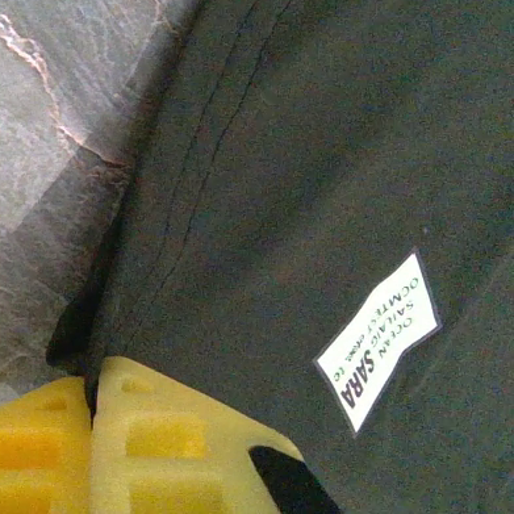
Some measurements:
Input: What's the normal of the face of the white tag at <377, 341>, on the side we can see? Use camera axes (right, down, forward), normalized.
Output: [0.72, 0.26, -0.64]
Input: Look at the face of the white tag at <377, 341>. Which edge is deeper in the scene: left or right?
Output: right
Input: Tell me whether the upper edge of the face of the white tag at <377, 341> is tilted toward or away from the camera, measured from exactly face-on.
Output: toward
